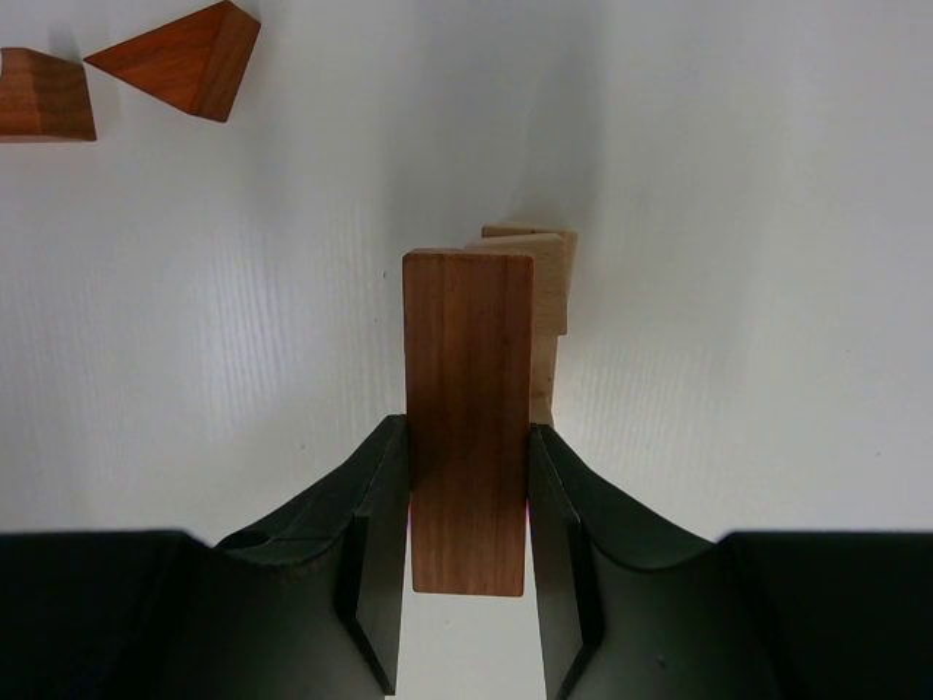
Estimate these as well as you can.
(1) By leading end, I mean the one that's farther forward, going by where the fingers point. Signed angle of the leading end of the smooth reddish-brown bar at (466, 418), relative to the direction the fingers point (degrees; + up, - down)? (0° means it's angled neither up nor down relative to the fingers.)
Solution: 55
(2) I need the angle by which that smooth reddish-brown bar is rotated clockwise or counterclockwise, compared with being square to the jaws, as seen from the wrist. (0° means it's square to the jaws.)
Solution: Clockwise by 2°.
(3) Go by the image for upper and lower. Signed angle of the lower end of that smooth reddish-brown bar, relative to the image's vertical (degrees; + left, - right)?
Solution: 1
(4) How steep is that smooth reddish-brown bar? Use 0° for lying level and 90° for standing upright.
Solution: 1°.
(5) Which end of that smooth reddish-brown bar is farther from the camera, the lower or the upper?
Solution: Lower.
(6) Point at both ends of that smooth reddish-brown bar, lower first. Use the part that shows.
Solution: (462, 595) and (469, 251)
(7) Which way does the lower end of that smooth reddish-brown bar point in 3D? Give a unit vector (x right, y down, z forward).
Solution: [-0.02, 0.97, 0.24]
